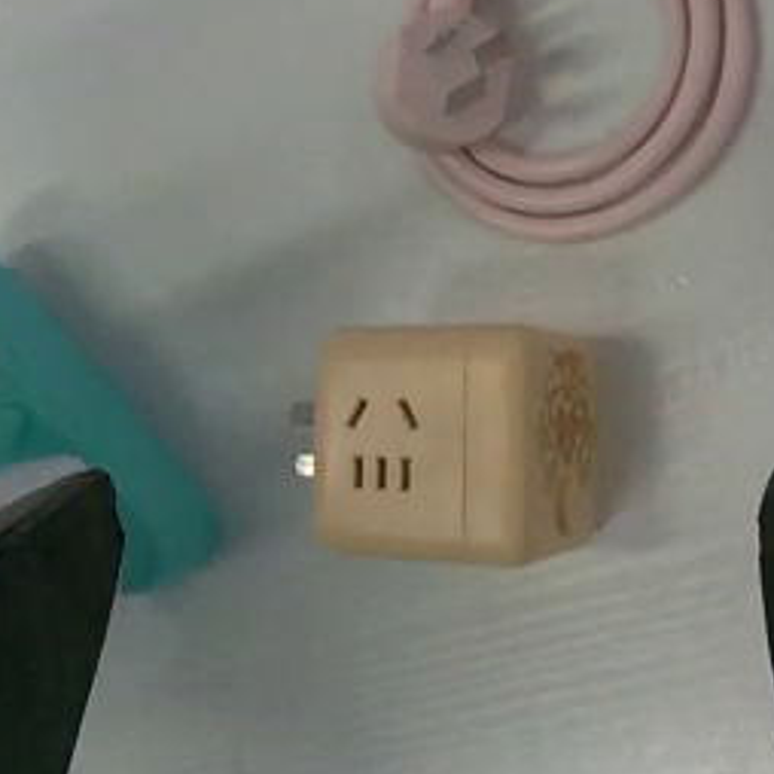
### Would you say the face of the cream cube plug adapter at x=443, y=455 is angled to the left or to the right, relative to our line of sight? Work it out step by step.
Normal (right, down, forward): [-0.49, -0.02, -0.87]
Result: To the left

